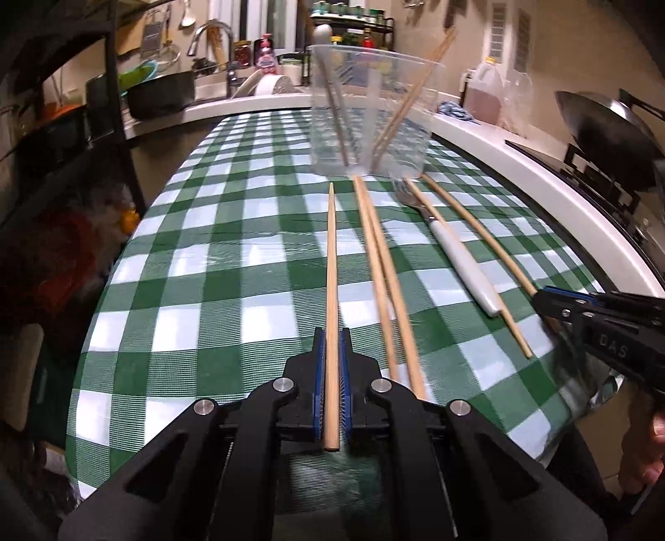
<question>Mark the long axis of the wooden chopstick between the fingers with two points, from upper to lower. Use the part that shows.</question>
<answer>(331, 182) and (333, 450)</answer>
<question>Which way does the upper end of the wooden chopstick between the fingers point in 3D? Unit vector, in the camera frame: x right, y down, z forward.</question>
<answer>[-0.01, -0.66, 0.75]</answer>
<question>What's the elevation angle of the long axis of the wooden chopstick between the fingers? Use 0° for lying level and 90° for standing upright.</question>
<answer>3 deg</answer>
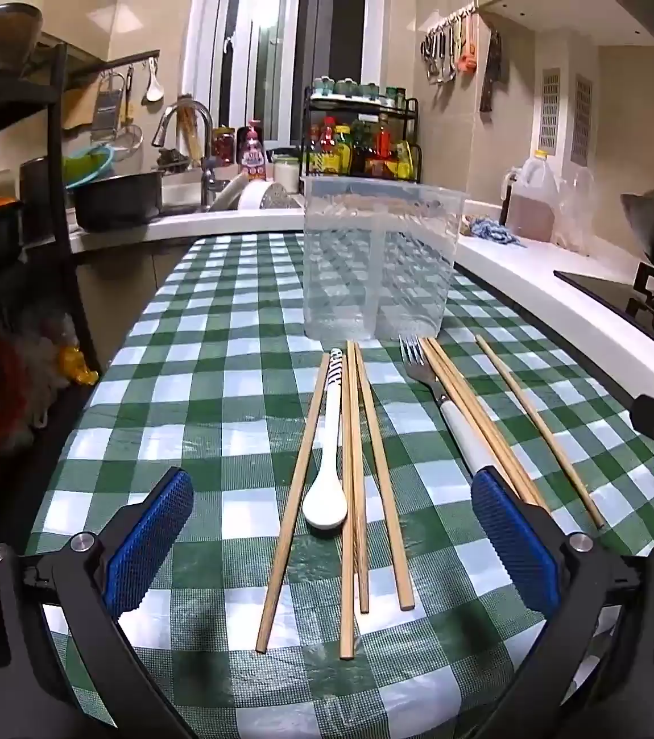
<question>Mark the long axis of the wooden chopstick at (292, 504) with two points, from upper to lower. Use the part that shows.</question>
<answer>(327, 353) and (260, 653)</answer>
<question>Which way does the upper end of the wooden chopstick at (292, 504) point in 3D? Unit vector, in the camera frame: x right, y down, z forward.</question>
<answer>[0.12, -0.55, 0.83]</answer>
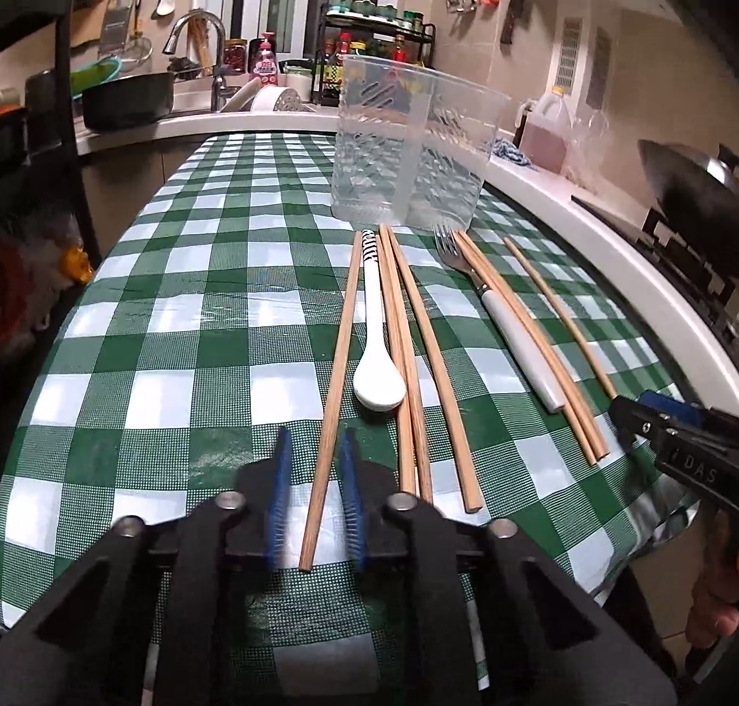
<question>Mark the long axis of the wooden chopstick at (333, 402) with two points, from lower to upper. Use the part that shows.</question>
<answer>(304, 570) and (359, 231)</answer>
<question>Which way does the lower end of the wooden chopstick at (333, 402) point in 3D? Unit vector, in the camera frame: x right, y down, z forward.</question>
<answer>[-0.05, 0.71, -0.71]</answer>
